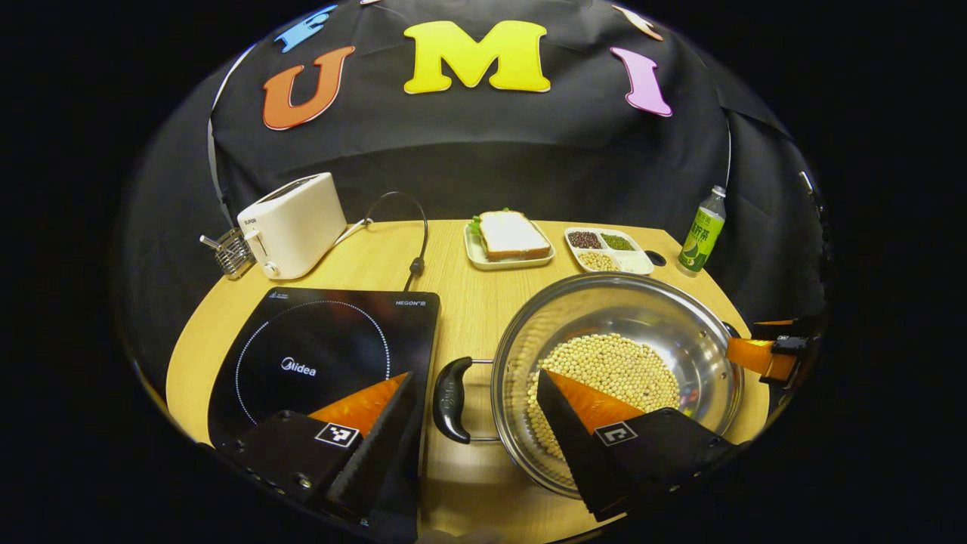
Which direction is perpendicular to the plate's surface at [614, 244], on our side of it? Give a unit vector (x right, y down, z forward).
x=0.01, y=-0.77, z=-0.64
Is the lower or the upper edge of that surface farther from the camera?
the upper edge
